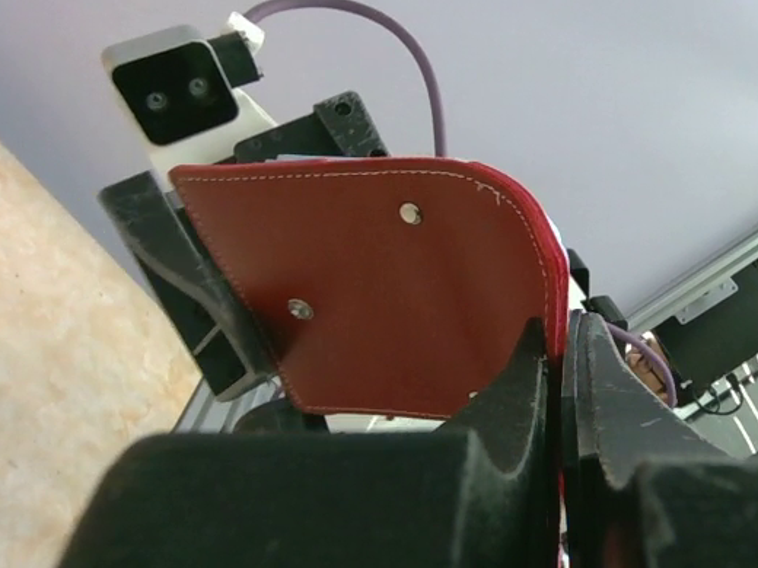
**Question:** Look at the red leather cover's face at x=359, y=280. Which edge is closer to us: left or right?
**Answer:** Right.

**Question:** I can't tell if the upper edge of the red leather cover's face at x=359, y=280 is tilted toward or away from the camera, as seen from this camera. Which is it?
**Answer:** Toward.

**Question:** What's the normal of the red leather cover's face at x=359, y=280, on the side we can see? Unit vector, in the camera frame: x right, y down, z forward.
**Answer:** (-0.53, 0.56, -0.63)

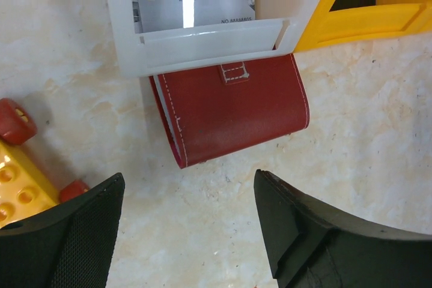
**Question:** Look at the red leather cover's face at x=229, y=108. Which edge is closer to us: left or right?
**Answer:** Left.

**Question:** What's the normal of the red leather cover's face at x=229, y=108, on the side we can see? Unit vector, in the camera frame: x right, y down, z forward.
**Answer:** (0.35, -0.03, -0.93)

